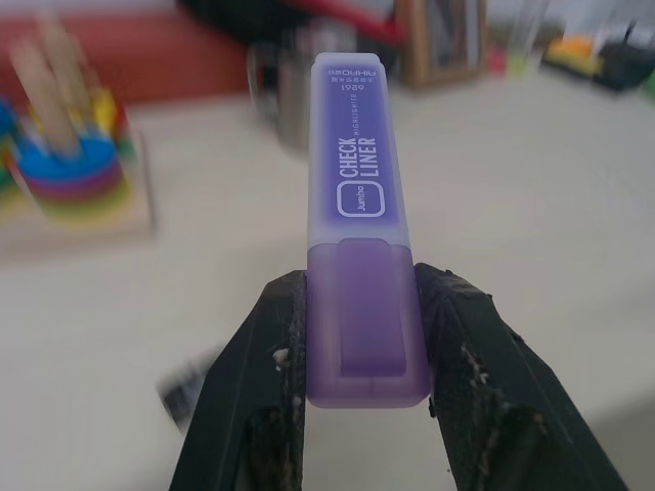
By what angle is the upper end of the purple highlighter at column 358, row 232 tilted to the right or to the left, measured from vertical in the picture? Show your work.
Ends: upper column 346, row 51; lower column 369, row 408
Result: To the left by 4°
